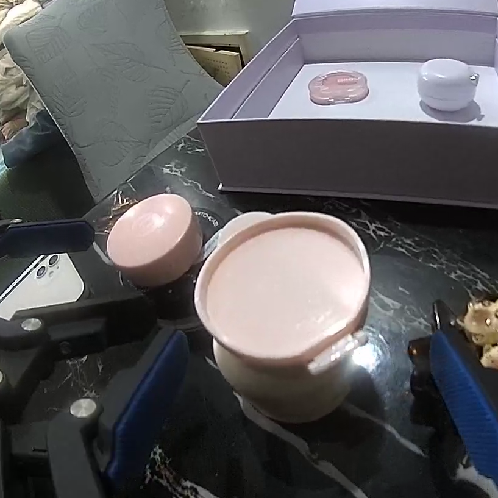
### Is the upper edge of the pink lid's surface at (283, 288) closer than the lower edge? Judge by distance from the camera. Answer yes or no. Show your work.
Normal (right, down, forward): (-0.26, -0.66, -0.70)
Result: No

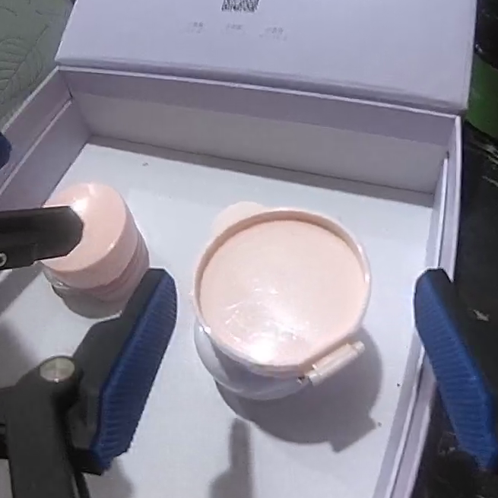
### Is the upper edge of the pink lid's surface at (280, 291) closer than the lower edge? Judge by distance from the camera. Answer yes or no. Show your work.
Normal (right, down, forward): (-0.09, -0.56, -0.82)
Result: No

